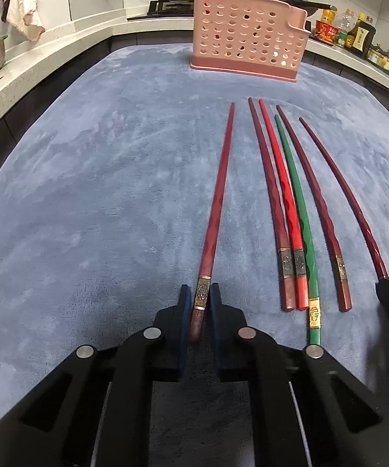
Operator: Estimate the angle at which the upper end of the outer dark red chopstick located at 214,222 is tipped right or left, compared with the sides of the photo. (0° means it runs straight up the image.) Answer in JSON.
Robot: {"direction": "right", "degrees": 10}
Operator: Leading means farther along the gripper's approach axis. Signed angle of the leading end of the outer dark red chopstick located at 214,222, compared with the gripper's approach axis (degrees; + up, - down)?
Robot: 46
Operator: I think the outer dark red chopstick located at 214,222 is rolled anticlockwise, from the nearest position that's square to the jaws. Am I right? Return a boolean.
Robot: false
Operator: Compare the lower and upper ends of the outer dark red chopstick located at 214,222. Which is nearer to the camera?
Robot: lower
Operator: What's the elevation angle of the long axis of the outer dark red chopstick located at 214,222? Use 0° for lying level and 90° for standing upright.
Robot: 0°
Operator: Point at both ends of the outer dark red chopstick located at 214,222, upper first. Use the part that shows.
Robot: 233,102 and 192,342
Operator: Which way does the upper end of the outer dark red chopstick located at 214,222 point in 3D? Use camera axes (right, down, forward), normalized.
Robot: [0.19, -0.86, 0.47]
